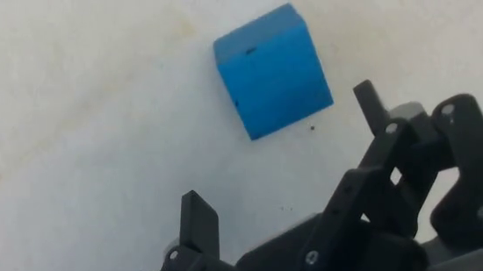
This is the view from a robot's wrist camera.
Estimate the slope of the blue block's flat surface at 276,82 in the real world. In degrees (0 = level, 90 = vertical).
6 degrees

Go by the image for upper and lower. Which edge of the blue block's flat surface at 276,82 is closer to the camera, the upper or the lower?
upper

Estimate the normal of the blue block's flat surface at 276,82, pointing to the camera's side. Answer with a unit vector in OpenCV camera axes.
[0.03, 0.49, -0.87]

